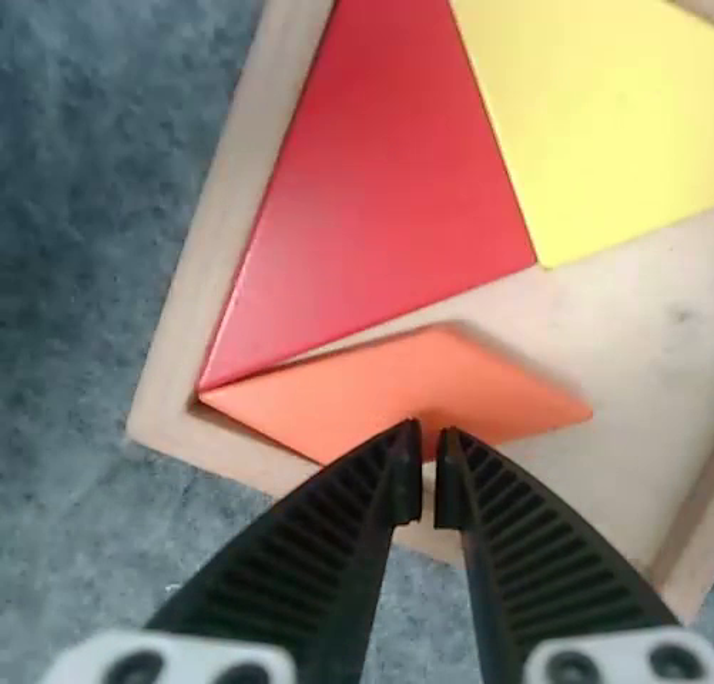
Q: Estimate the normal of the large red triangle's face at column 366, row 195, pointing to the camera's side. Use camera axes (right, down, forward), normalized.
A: x=-0.13, y=0.23, z=-0.97
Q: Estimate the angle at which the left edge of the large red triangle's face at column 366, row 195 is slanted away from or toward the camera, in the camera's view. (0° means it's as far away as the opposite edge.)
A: 6° away
